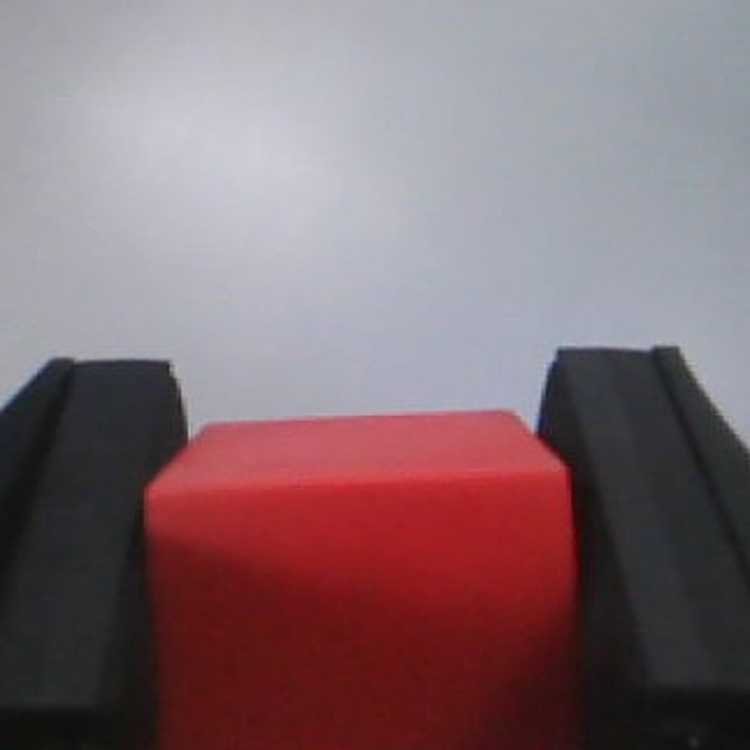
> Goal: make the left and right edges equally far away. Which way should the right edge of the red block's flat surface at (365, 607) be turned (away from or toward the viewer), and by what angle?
turn it 2 degrees toward the viewer
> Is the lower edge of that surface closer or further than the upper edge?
further
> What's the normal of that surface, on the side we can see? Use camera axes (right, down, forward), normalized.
(0.04, 0.28, -0.96)
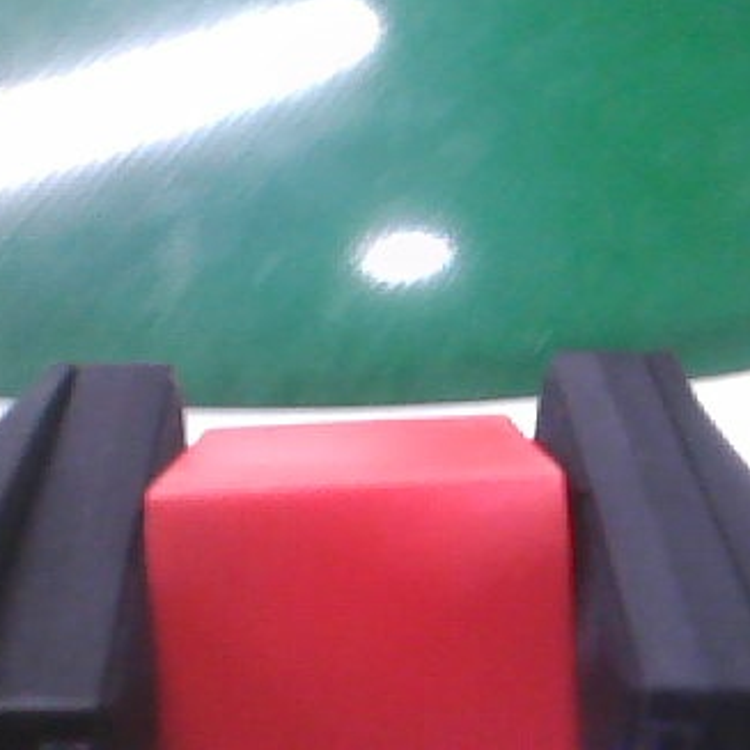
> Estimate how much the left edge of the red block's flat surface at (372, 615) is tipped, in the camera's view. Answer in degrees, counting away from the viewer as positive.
-4
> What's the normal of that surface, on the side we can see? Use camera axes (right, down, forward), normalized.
(0.07, 0.17, -0.98)
